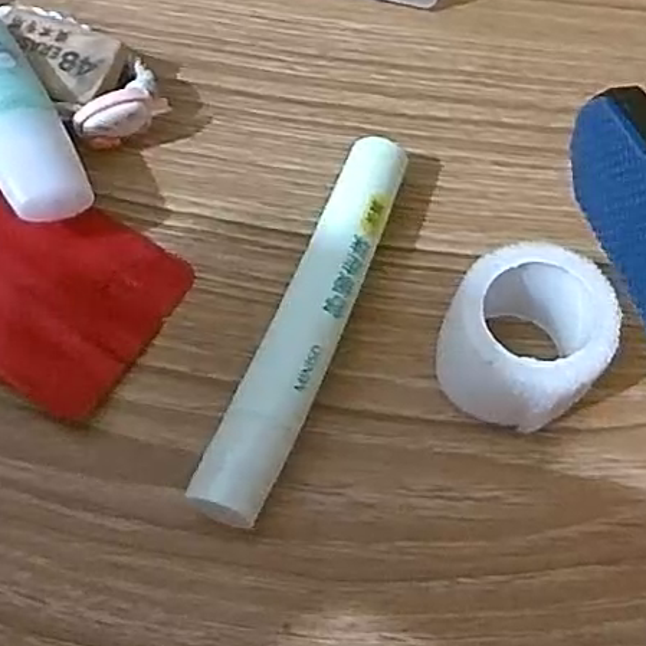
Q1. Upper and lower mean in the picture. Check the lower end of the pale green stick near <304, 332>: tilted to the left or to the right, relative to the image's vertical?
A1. Left

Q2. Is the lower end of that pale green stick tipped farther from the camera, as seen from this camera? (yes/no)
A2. No

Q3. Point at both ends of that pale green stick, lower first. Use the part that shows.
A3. <214, 519> and <384, 137>

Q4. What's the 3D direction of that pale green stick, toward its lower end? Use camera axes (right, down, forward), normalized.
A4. [-0.32, 0.83, -0.46]

